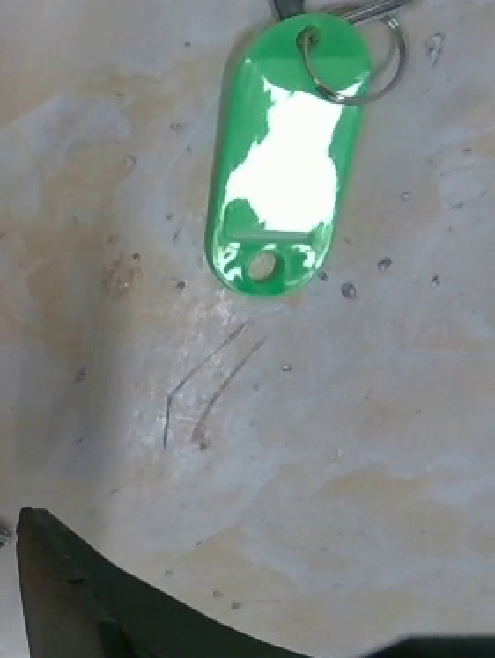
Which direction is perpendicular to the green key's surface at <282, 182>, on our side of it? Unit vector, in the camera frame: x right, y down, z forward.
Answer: [0.18, 0.31, -0.93]
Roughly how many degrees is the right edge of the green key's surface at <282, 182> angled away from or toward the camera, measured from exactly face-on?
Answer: away by 13°
